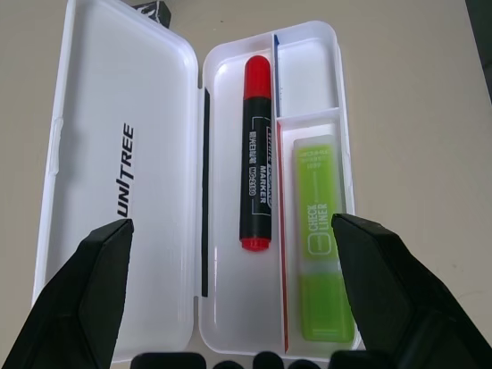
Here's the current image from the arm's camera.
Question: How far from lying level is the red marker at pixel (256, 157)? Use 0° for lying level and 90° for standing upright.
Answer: 1 degree.

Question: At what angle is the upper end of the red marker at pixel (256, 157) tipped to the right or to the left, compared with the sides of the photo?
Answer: 0 degrees.

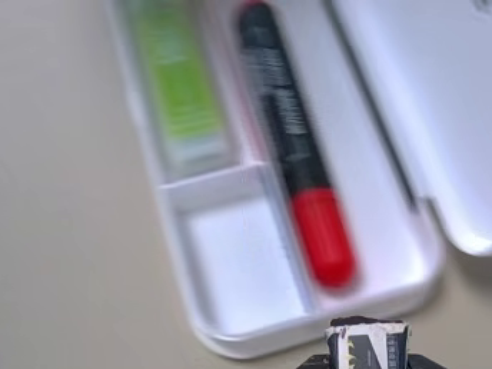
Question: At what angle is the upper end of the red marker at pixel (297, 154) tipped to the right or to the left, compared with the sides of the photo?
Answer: To the left by 18 degrees.

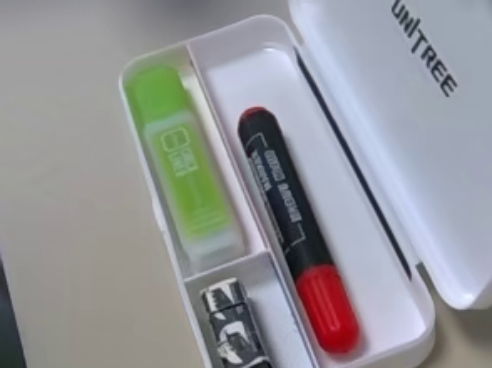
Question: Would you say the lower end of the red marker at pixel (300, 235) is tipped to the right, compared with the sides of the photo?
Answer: Yep.

